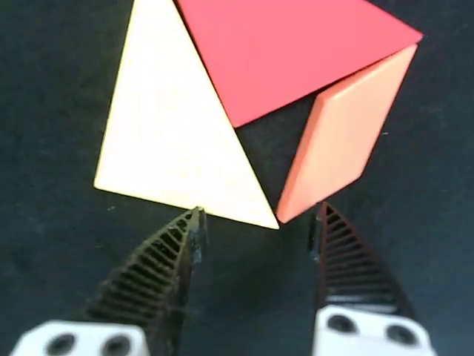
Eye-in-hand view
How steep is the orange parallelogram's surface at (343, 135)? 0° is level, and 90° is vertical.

5 deg

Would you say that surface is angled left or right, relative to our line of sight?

Right

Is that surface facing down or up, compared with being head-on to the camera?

Down

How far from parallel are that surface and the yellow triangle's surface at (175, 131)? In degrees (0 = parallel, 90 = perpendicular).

6 deg

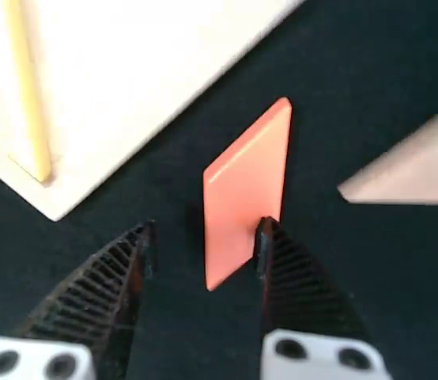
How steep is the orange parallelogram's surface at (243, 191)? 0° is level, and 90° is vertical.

7 deg

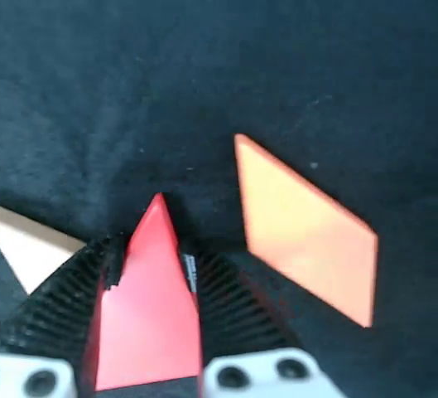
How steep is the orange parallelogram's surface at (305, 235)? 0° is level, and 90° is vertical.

2 deg

